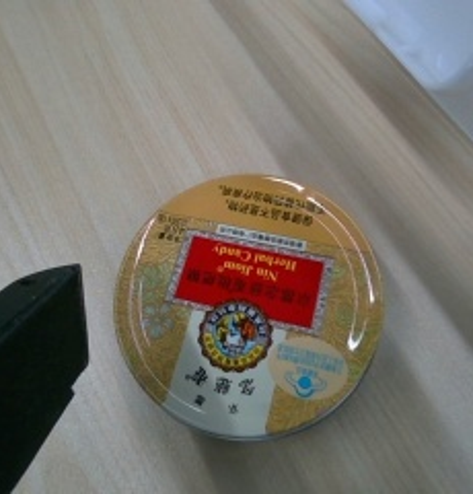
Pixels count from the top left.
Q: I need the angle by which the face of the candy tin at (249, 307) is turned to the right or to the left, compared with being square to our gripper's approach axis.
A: left by 4°
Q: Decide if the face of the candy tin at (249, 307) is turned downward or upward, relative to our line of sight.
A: up
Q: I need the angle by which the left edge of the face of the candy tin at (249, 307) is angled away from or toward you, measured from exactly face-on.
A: away by 3°
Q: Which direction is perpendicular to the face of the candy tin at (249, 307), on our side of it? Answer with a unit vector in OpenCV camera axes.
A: [-0.08, -0.38, -0.92]
